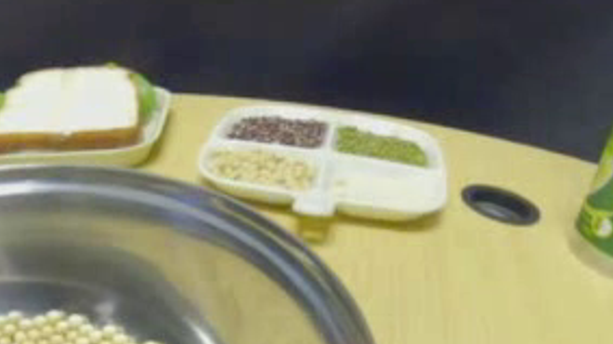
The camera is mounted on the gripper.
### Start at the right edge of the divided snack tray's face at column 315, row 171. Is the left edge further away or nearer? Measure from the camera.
nearer

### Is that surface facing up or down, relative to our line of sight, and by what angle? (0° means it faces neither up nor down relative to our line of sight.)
64° up

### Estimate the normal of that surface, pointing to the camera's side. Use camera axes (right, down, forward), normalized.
(0.12, -0.89, -0.44)

